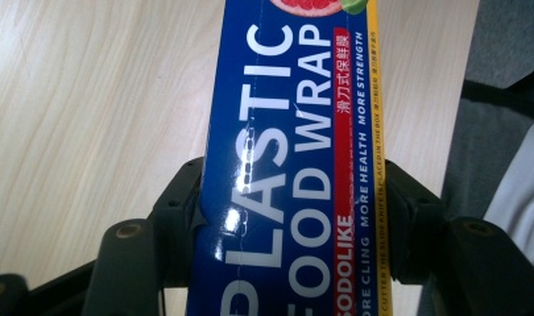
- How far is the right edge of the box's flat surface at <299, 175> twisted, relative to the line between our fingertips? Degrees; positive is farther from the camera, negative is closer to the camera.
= 0
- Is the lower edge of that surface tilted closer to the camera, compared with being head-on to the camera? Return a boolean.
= True
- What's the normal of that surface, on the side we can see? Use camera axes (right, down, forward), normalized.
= [0.03, -0.28, -0.96]
